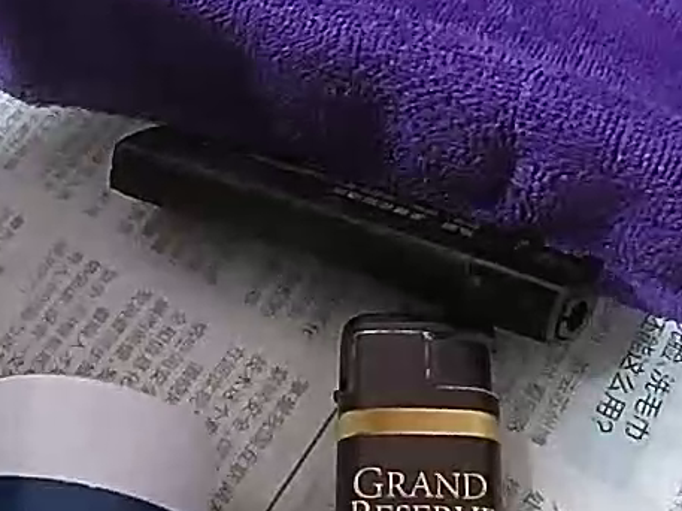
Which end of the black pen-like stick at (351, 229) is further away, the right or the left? left
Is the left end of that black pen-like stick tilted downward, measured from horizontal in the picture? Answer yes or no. no
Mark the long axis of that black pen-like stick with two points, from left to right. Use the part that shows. (112, 147) and (589, 315)
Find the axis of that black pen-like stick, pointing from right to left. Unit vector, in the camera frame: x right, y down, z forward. (-0.88, -0.32, 0.35)
